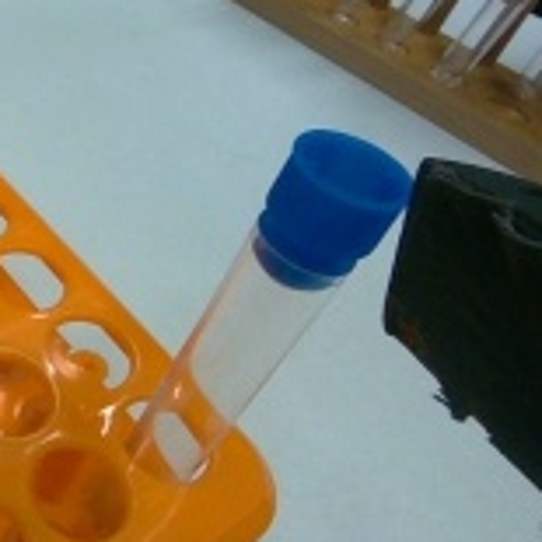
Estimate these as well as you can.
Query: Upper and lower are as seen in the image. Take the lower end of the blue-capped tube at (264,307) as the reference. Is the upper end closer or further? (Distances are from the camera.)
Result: Closer
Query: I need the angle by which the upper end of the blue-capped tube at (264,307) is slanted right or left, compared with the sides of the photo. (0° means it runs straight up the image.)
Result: Right by 34°
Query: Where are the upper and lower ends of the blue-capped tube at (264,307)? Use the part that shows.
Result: (373,143) and (157,467)
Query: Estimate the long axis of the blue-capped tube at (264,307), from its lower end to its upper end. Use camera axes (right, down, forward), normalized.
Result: [0.41, -0.66, -0.63]
